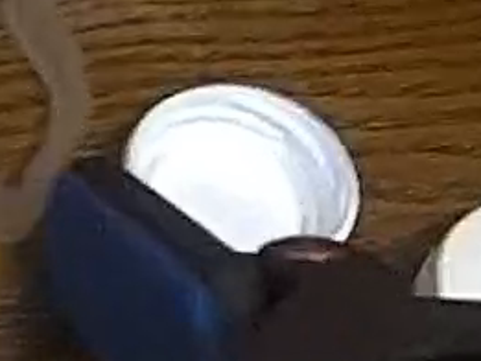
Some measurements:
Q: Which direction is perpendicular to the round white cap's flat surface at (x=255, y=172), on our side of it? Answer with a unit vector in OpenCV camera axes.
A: x=0.27, y=-0.57, z=-0.77
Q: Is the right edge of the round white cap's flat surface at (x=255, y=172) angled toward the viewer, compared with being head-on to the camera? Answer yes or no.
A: No.
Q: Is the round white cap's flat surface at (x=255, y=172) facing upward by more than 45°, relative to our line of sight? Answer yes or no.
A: No.
